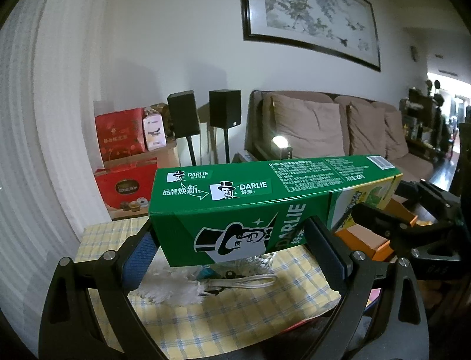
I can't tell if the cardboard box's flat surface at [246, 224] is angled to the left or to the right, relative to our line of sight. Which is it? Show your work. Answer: Normal (right, down, forward): x=0.22, y=0.48, z=-0.85
Result: Right.
